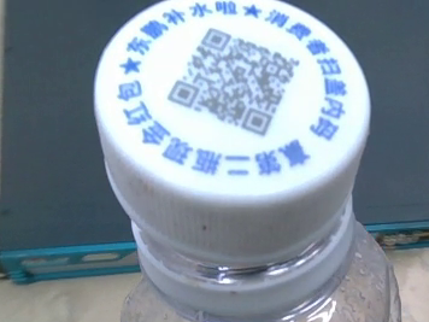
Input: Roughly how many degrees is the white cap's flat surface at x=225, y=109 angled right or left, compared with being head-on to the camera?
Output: 0 degrees
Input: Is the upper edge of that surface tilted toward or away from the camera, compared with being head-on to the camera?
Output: away from the camera
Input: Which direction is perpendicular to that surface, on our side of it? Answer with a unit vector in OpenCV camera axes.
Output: (-0.03, -0.58, -0.82)
